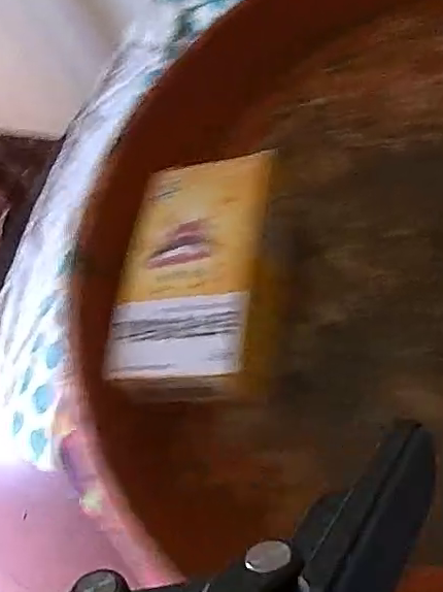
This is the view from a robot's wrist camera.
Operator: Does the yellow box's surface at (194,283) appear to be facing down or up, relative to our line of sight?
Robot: Up
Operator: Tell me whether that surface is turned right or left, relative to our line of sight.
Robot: Left
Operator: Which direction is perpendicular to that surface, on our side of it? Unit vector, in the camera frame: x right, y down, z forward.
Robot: [-0.45, -0.45, -0.77]
